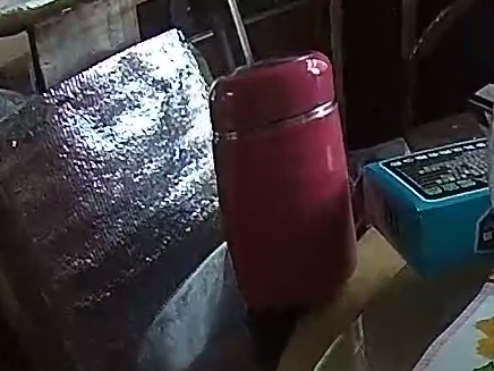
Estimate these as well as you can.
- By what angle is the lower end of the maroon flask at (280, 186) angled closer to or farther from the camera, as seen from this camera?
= 12° farther from the camera
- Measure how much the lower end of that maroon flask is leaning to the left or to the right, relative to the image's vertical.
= 7° to the right
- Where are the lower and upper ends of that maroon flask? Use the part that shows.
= (300, 313) and (270, 59)
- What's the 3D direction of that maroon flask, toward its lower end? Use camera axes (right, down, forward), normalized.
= (0.21, 0.96, 0.18)
